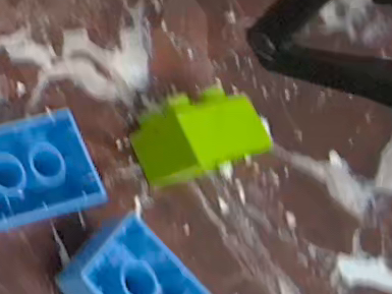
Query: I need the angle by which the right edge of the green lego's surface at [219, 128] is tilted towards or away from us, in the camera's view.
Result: 37° away from us
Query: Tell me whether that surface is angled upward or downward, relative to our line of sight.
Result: upward
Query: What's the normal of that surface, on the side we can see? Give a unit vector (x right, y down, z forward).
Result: [0.56, -0.28, -0.78]
